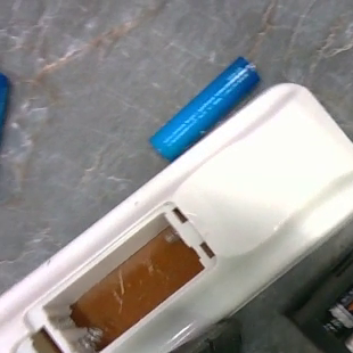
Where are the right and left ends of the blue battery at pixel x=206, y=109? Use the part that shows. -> x=253, y=65 and x=159, y=153
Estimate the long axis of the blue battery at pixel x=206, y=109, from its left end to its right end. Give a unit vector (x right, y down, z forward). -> x=0.69, y=-0.71, z=0.12
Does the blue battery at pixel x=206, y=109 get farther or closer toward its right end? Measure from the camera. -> farther
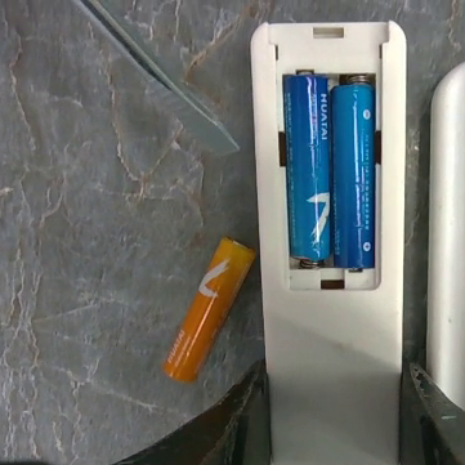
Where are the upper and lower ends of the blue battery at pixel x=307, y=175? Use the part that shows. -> x=304, y=75 and x=310, y=267
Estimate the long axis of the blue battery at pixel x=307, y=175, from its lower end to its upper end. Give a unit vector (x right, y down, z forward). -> x=-0.04, y=-1.00, z=-0.02
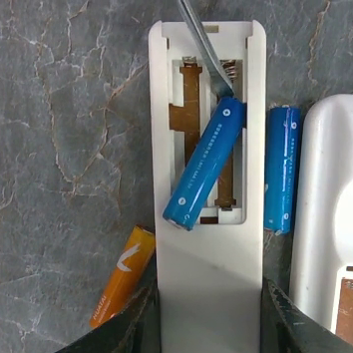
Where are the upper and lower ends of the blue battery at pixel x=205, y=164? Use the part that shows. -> x=235, y=98 and x=177, y=226
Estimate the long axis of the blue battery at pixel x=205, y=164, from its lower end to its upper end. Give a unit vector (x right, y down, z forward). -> x=0.42, y=-0.90, z=0.10
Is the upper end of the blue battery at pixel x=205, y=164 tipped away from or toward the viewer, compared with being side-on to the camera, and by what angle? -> 9 degrees away from the viewer
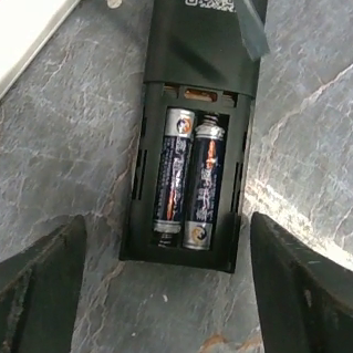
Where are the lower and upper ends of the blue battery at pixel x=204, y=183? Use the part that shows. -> x=197, y=249 and x=212, y=116
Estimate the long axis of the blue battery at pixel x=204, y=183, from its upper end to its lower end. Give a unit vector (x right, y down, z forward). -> x=-0.12, y=0.99, z=-0.11
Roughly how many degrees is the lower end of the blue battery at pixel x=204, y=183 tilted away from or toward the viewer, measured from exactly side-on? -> 6 degrees toward the viewer
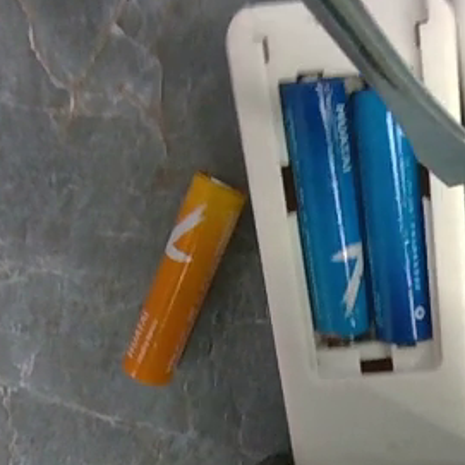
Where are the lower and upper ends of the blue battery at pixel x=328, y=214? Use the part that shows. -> x=341, y=339 and x=313, y=80
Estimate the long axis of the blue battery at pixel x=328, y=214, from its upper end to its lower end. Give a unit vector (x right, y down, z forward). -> x=0.13, y=0.98, z=0.15
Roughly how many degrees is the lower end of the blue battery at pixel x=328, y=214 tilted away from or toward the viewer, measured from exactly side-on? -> 8 degrees away from the viewer
